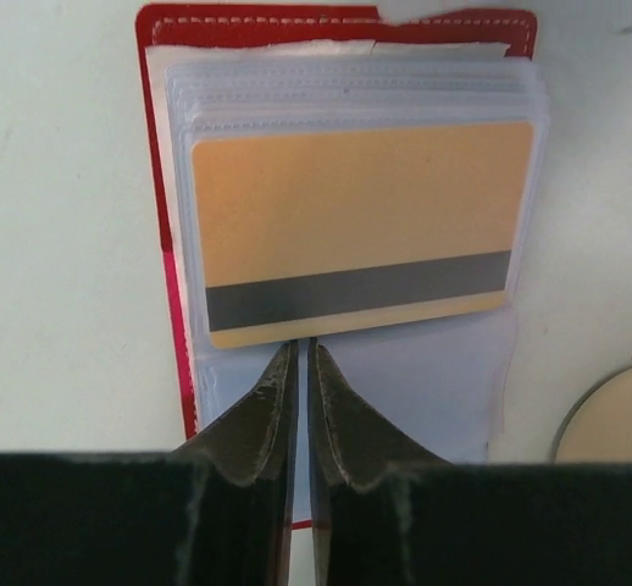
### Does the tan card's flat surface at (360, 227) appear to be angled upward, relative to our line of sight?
no

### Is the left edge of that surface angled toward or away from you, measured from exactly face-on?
toward me

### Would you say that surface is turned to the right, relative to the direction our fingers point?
yes

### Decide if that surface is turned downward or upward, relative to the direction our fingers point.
upward

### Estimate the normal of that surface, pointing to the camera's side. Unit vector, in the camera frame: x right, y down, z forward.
[0.26, 0.44, -0.86]

